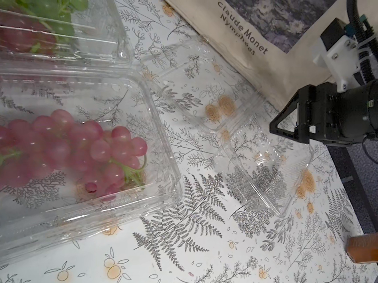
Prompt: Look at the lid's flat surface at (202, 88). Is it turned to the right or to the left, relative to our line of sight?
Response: Right

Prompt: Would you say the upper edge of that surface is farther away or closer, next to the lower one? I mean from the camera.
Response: Farther away

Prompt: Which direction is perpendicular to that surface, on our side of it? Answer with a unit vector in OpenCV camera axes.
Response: [0.50, -0.44, -0.74]

